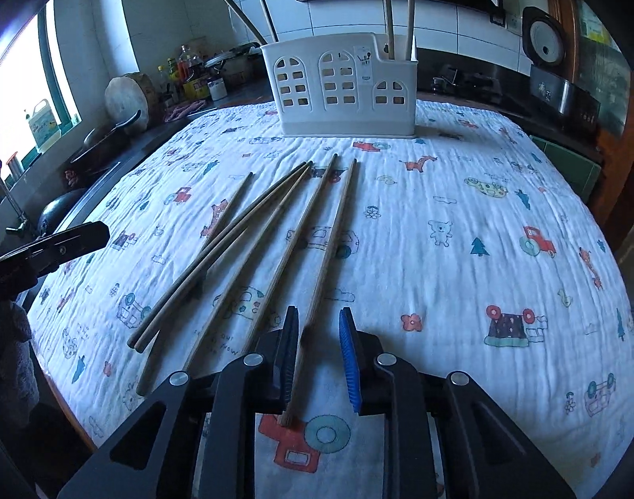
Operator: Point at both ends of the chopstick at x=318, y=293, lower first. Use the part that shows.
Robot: x=281, y=425 and x=353, y=158
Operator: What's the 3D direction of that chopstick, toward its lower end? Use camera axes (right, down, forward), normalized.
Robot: x=-0.23, y=0.77, z=-0.60
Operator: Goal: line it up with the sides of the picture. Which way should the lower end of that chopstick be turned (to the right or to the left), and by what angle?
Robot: Turn it right by 15°.
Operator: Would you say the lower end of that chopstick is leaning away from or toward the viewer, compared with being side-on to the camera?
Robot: Toward.
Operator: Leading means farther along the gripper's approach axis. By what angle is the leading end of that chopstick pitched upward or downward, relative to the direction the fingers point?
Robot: Up by 38°.
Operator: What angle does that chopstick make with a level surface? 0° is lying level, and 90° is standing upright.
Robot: 1°.
